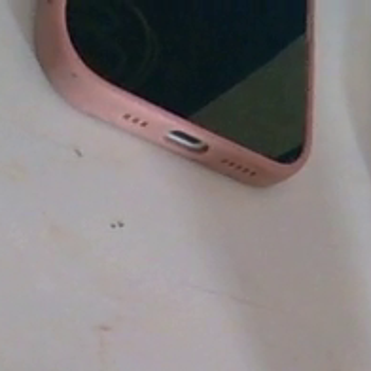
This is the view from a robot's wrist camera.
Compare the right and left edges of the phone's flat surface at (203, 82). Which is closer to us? The left edge
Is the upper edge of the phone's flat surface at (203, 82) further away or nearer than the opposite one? Further away
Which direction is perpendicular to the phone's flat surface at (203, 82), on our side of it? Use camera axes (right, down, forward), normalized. [0.58, -0.38, -0.72]
